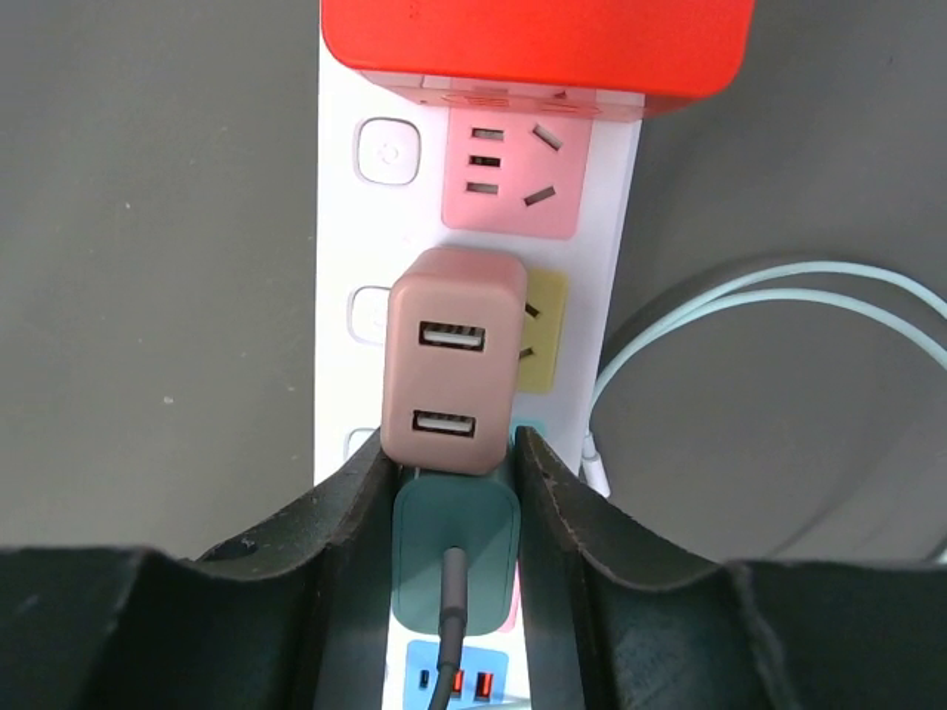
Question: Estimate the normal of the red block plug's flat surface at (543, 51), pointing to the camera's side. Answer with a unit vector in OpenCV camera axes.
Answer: x=-0.09, y=0.38, z=-0.92

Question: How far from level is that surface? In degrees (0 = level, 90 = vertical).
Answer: 4 degrees

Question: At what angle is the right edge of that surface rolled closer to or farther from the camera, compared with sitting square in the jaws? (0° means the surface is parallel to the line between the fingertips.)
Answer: Closer to the camera by 6 degrees

